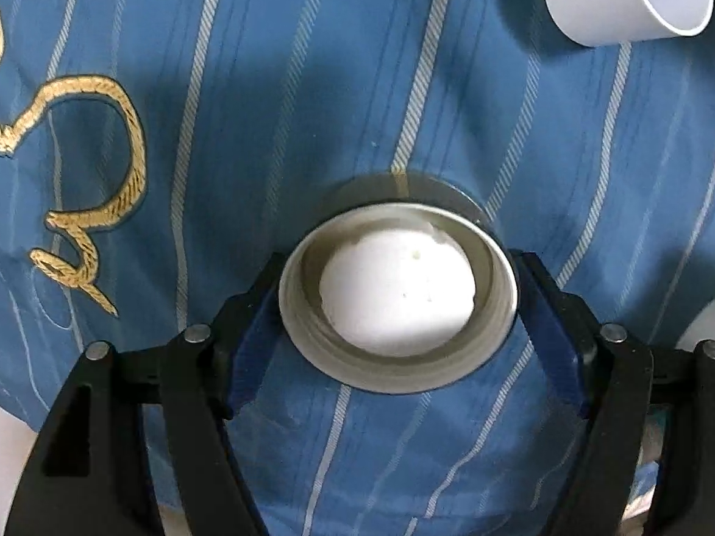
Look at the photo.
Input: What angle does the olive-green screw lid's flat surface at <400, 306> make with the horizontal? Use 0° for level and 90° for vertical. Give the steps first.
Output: Normal (right, down, forward): [-0.04, 0.37, -0.93]
Up: [-0.06, 0.48, -0.87]
Result: 8 degrees
